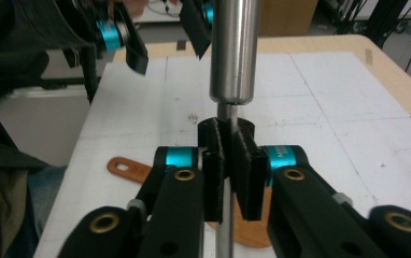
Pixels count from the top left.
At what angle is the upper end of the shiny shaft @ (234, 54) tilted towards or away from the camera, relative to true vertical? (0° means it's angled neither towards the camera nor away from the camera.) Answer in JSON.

{"direction": "away", "degrees": 31}

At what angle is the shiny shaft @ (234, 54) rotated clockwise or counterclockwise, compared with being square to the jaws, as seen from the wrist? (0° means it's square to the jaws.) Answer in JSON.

{"direction": "clockwise", "degrees": 1}

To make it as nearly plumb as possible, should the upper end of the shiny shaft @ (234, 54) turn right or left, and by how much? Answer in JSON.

{"turn": "right", "degrees": 3}

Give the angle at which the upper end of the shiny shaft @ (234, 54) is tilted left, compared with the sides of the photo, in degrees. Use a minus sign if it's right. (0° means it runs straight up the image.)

-3

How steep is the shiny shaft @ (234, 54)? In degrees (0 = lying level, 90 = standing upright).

59 degrees

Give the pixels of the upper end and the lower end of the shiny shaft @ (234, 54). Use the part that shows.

(237, 0) and (231, 103)

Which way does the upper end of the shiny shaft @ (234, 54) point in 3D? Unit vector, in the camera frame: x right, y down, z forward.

(0.02, -0.95, -0.30)

